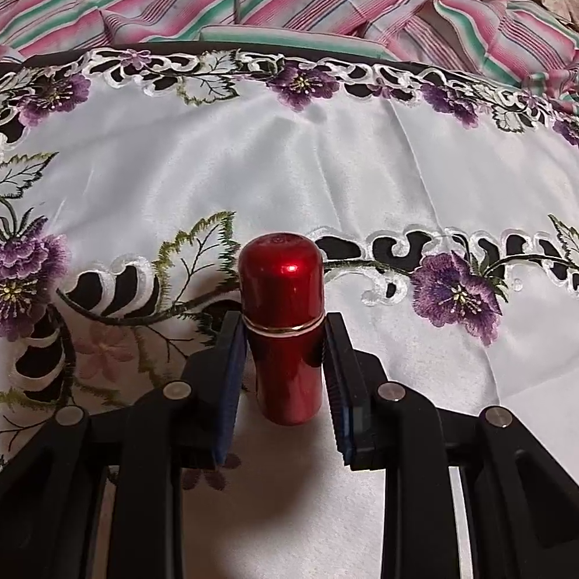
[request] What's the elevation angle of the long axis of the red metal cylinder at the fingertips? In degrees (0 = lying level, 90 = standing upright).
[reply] 49 degrees.
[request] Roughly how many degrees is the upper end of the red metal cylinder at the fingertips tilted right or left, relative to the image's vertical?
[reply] 5 degrees left.
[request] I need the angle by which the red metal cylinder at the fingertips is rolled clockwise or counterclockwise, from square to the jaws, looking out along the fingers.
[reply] 5 degrees counterclockwise.
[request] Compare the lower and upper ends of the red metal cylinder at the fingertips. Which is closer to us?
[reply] The upper end.
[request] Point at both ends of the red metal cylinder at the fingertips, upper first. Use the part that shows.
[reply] (278,232) and (294,425)
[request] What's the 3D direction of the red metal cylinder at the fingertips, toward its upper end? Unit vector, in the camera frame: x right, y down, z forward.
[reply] [-0.07, -0.90, -0.44]
